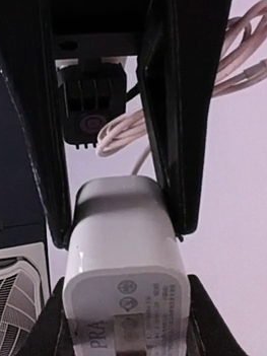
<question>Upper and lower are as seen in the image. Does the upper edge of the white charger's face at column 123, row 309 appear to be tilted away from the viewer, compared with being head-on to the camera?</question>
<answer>nope</answer>
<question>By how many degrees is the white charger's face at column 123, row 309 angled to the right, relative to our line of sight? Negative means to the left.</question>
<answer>2</answer>
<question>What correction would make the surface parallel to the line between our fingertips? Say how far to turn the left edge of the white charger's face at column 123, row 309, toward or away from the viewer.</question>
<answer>turn it 2° away from the viewer</answer>
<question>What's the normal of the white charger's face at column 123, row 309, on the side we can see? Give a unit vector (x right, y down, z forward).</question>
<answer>x=0.06, y=0.30, z=-0.95</answer>
